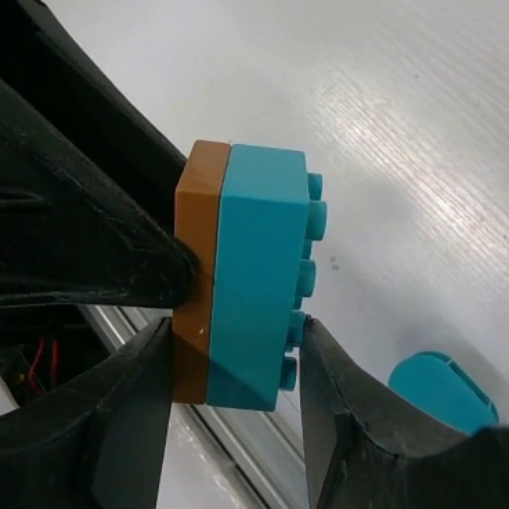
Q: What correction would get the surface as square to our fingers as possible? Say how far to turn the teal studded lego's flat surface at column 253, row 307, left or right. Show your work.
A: Normal (right, down, forward): x=-0.02, y=0.45, z=-0.89
Fingers: x=0.01, y=-0.76, z=0.65
Result: Turn it 1 deg right
